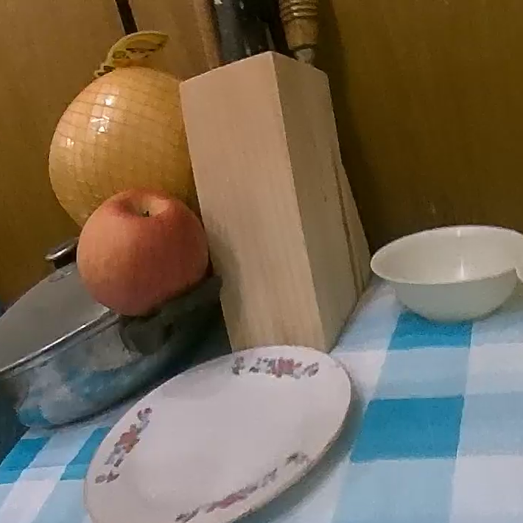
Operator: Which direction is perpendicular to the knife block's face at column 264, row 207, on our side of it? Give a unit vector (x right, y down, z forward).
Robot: (-0.40, 0.16, -0.90)
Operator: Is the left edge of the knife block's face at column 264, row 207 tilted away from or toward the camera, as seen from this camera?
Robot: away
